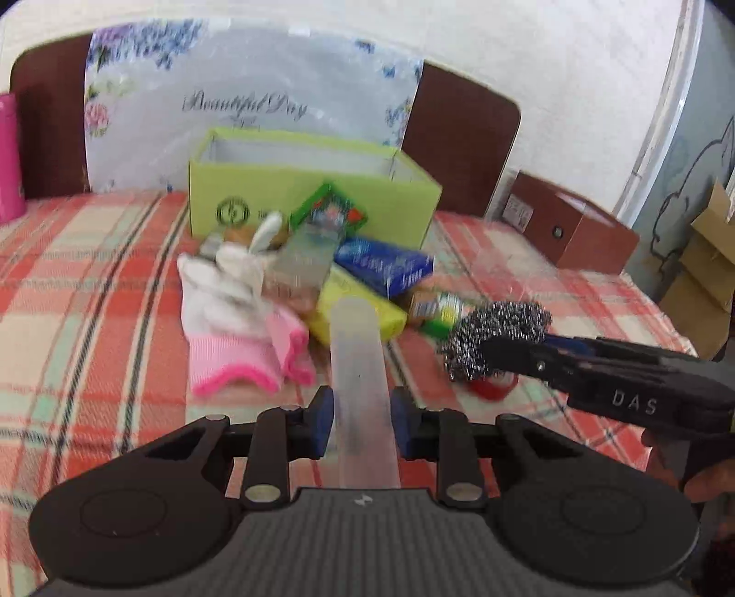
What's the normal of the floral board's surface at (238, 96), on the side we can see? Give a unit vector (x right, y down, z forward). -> x=0.29, y=0.63, z=-0.72
